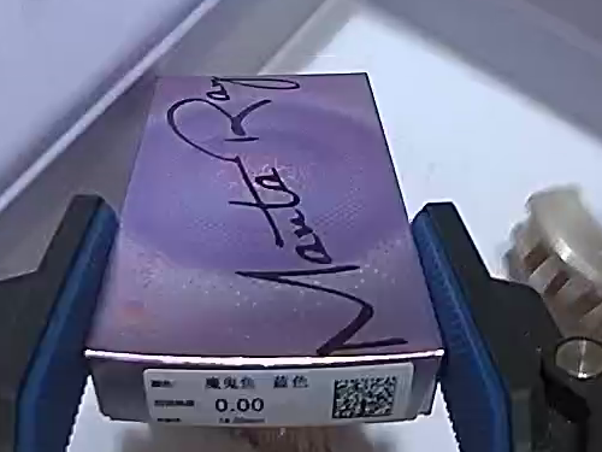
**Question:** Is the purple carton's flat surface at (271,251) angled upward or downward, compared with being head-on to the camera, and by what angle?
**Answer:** 48° up.

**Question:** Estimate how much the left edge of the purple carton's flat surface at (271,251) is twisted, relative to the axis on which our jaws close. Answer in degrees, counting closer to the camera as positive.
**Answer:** -2

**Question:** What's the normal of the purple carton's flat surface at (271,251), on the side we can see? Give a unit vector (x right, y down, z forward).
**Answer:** x=0.01, y=-0.77, z=-0.64

